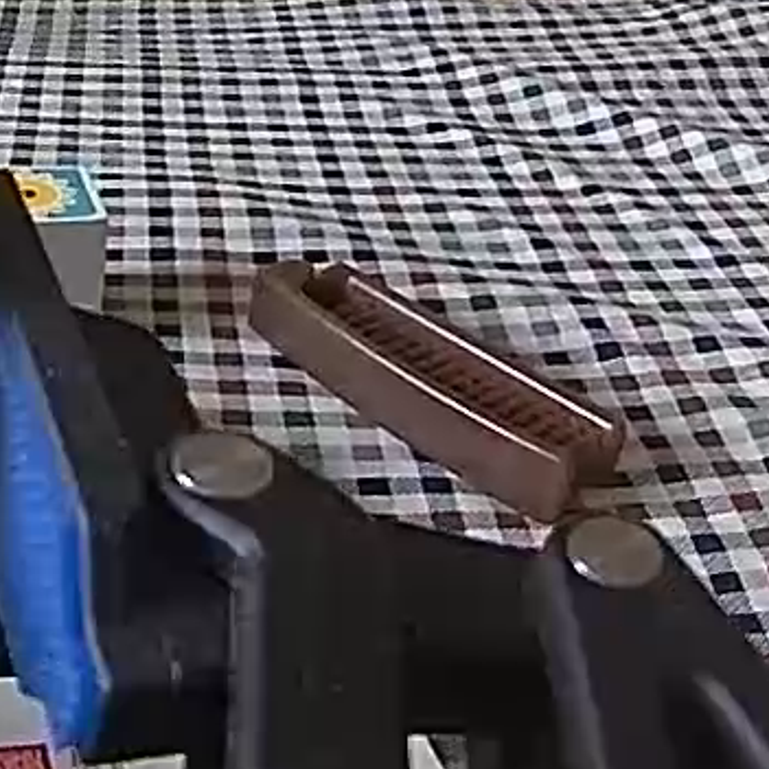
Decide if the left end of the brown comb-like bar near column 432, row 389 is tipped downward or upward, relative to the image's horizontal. Up
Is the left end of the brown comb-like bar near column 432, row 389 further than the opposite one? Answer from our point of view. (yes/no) Yes
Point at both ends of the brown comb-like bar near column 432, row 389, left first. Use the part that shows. column 258, row 270 and column 604, row 505
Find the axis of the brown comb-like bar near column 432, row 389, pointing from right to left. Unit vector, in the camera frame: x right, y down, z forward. [-0.67, -0.47, 0.58]
